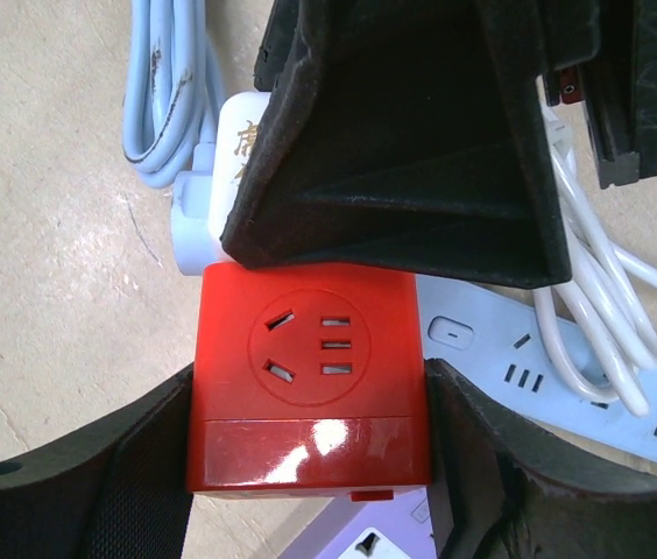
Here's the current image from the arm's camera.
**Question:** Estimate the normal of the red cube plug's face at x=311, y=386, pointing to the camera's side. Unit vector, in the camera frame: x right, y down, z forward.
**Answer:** (-0.01, -0.37, -0.93)

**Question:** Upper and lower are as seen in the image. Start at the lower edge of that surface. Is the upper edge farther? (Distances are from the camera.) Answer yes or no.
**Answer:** yes

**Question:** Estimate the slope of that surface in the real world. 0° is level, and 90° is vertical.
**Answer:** 27°

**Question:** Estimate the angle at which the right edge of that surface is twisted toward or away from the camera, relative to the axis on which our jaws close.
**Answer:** 1° away from the camera

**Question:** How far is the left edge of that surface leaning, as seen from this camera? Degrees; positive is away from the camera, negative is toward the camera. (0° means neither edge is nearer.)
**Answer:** 2

